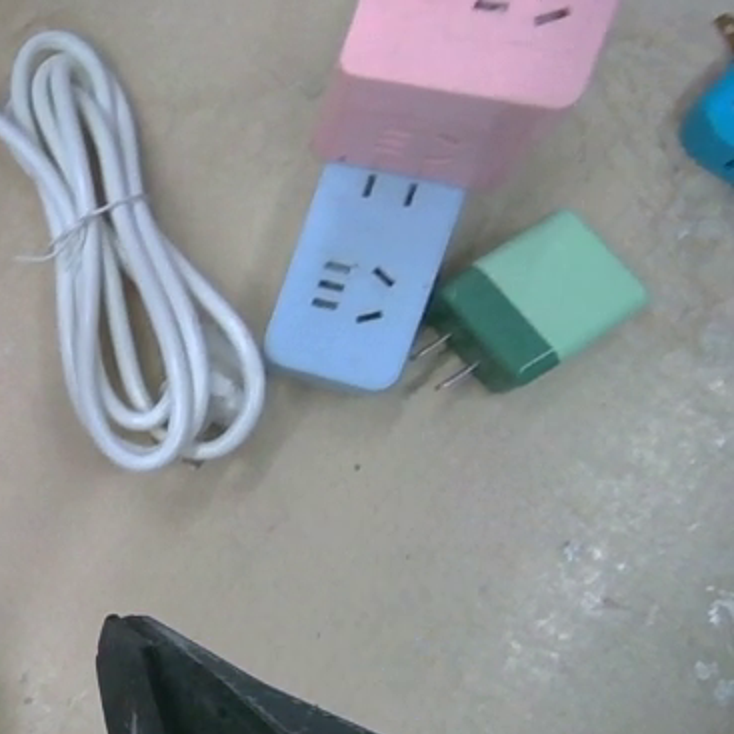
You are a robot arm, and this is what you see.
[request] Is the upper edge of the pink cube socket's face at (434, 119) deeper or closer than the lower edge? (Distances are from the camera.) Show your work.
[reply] Normal (right, down, forward): (-0.28, 0.93, -0.22)
Result: closer
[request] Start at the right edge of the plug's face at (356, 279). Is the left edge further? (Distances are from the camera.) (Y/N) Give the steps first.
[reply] Normal (right, down, forward): (0.18, -0.17, -0.97)
Result: N
